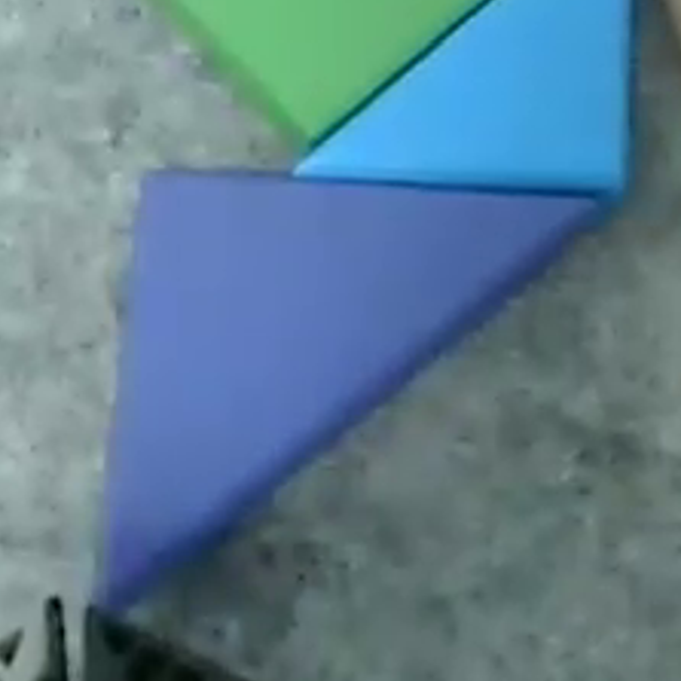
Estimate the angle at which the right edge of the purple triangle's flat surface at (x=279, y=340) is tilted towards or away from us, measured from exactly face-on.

3° towards

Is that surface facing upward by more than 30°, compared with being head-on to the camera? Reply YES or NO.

NO

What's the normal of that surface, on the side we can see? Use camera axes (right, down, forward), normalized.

x=0.00, y=-0.24, z=-0.97

